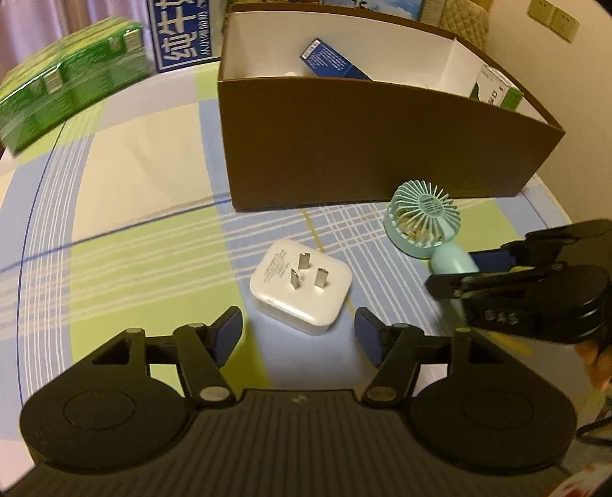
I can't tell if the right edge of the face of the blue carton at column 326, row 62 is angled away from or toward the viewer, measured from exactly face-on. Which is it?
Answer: toward
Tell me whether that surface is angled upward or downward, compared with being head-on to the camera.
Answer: up
